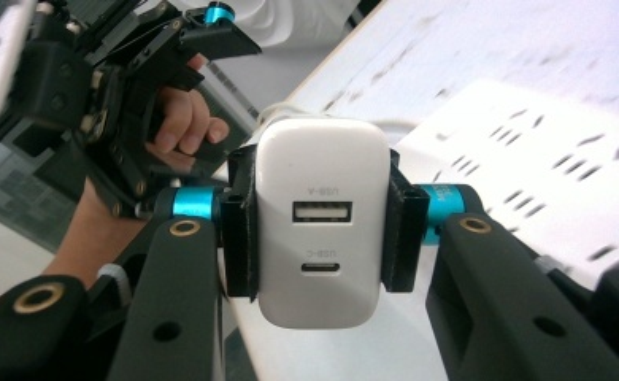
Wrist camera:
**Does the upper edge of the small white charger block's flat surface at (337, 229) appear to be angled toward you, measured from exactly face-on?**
Yes.

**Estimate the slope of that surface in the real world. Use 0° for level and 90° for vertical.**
70°.

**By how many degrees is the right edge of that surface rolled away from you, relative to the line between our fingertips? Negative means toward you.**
-2

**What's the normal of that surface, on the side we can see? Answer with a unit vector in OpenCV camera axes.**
[0.05, 0.20, -0.98]

